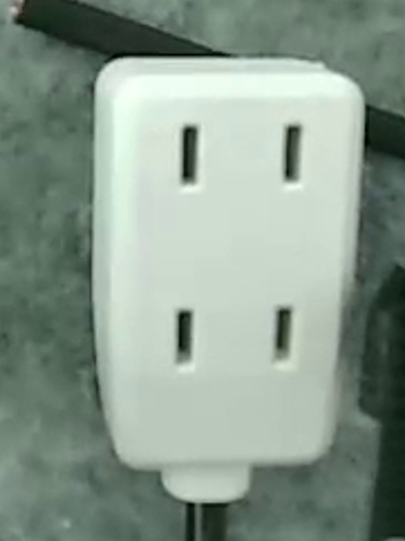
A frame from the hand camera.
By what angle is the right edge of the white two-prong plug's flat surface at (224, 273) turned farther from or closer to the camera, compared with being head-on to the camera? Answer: 11° farther
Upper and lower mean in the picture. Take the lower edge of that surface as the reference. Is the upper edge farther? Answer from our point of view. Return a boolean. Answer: false
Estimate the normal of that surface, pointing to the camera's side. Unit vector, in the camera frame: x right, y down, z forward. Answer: [0.17, 0.25, -0.95]
